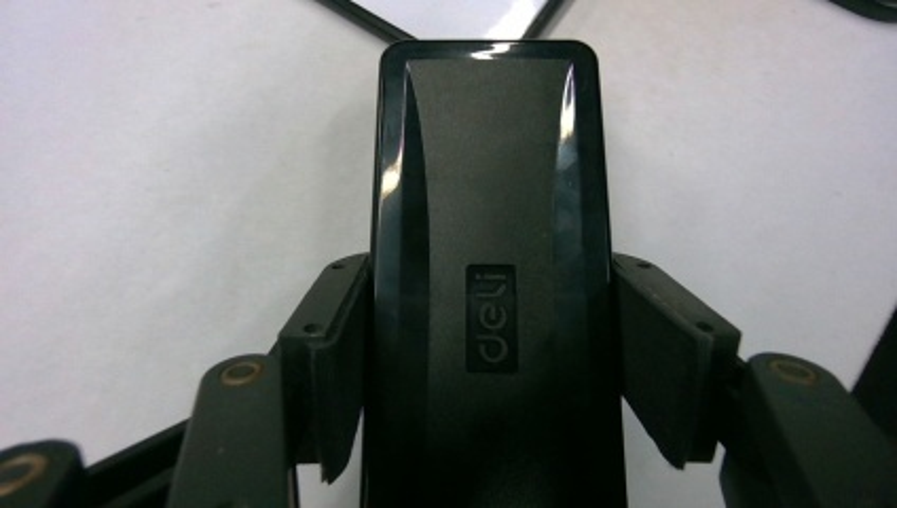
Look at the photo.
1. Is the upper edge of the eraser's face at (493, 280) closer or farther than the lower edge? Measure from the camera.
Farther.
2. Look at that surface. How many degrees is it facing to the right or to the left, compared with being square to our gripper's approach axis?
Left by 2 degrees.
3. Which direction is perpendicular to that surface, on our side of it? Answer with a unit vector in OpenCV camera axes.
[-0.03, -0.20, -0.98]
